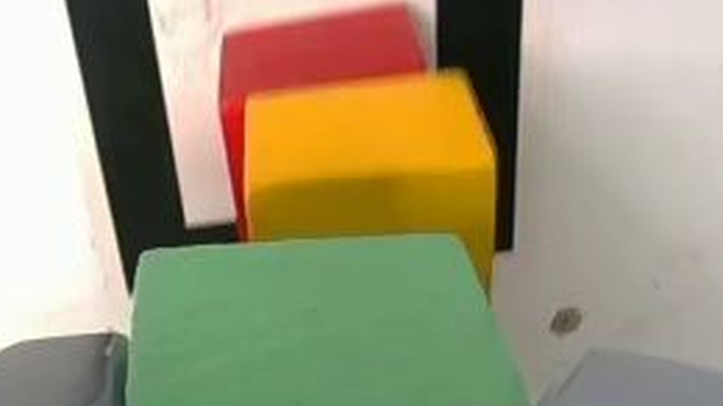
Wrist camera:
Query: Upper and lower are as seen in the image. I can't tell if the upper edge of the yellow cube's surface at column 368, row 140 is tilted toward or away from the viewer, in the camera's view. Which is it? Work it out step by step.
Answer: Normal (right, down, forward): (-0.02, -0.88, -0.48)
Result: away
